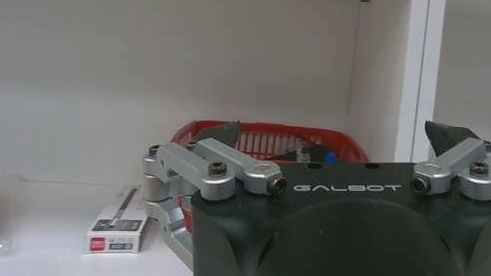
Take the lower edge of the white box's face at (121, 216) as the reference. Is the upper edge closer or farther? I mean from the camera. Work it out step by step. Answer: Normal (right, down, forward): [0.08, -0.96, -0.28]
Result: farther
